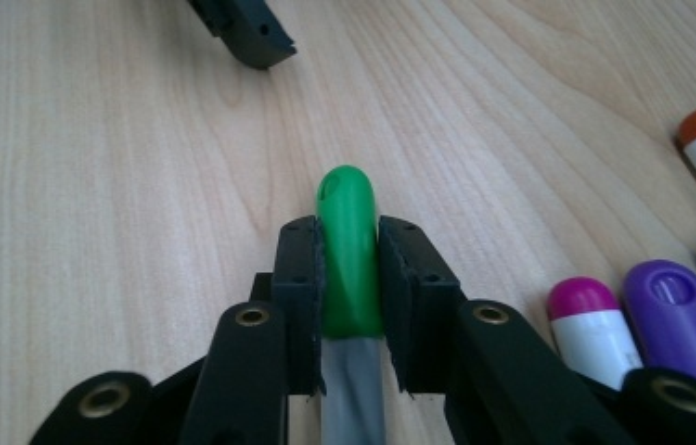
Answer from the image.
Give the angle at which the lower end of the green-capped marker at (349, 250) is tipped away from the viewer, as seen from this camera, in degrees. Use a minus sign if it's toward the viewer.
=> -20
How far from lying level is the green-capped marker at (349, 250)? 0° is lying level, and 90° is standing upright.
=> 0°
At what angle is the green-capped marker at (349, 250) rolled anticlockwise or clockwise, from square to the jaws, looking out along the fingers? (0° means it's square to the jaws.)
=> Anticlockwise by 2°
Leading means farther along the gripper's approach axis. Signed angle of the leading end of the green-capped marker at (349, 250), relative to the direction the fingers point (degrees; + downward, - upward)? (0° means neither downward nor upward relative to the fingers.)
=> -48
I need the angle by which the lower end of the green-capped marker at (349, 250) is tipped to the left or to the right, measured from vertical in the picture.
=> Right by 4°
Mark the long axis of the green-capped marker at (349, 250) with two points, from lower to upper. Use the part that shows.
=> (354, 337) and (343, 165)
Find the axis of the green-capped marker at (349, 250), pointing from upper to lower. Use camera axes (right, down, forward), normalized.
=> x=0.06, y=0.91, z=-0.40
